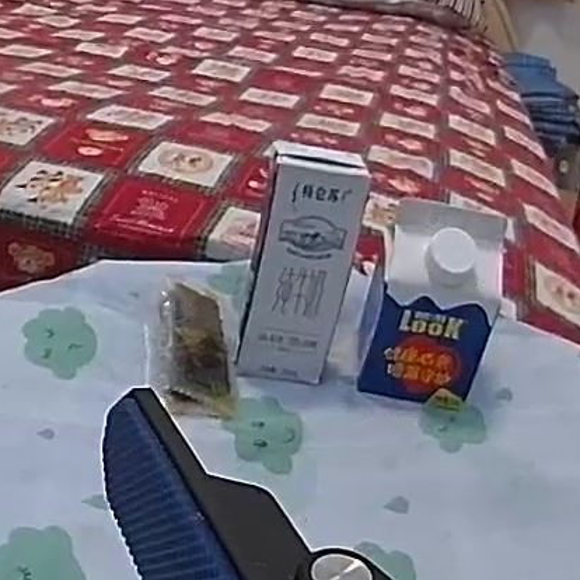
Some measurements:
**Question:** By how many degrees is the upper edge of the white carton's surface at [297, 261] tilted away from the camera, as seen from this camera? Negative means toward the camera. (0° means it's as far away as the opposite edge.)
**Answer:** -24

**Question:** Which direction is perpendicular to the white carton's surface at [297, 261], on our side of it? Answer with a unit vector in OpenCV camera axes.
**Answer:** [0.08, 0.43, -0.90]

